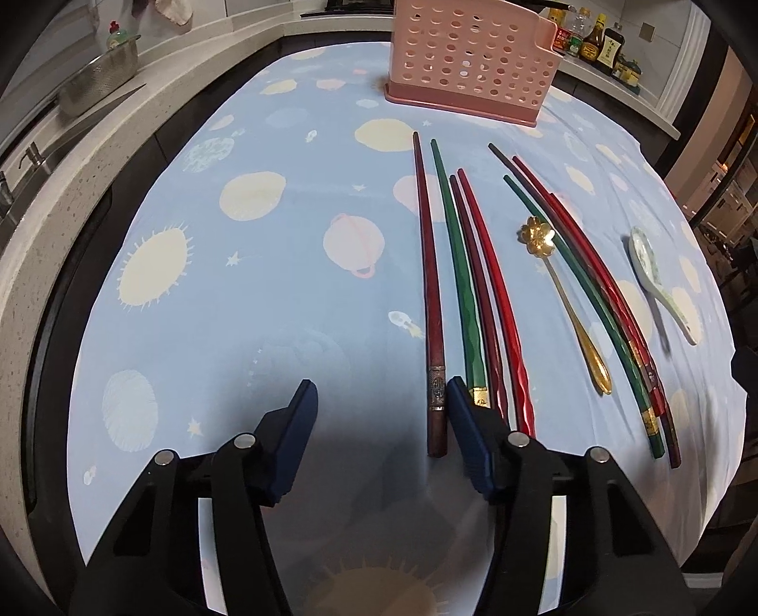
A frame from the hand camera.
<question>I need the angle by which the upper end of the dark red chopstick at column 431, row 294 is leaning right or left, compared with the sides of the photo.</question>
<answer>4 degrees left</answer>
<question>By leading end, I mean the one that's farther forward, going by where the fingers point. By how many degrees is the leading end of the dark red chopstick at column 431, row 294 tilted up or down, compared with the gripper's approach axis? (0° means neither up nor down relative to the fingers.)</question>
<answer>48 degrees up</answer>
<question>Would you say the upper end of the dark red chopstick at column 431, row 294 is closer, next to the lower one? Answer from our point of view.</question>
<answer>no</answer>
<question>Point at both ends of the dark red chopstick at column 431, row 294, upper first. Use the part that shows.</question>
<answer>column 414, row 132 and column 437, row 457</answer>
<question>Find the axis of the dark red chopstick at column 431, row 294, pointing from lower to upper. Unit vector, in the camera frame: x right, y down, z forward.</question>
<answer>(0.02, -0.89, 0.45)</answer>
